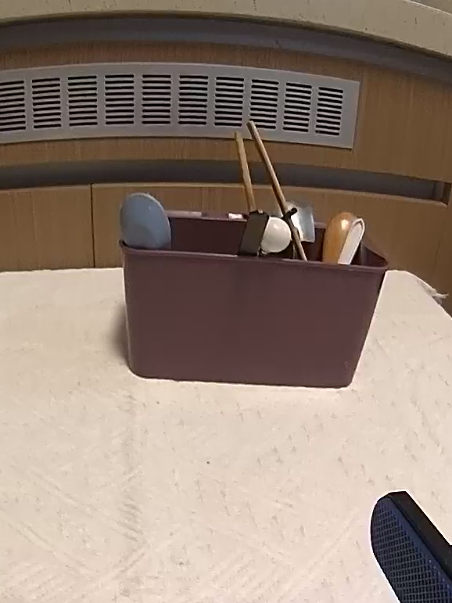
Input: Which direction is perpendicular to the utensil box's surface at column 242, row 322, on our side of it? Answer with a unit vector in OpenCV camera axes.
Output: x=0.04, y=0.49, z=-0.87
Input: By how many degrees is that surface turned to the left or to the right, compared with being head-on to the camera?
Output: Right by 4 deg
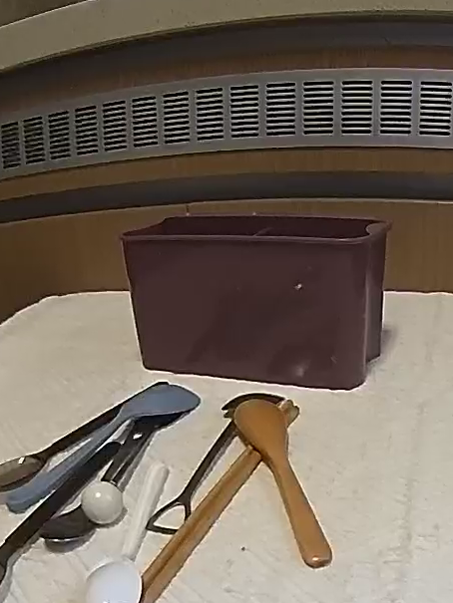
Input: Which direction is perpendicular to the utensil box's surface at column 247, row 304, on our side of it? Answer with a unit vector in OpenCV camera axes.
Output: x=-0.45, y=0.33, z=-0.83
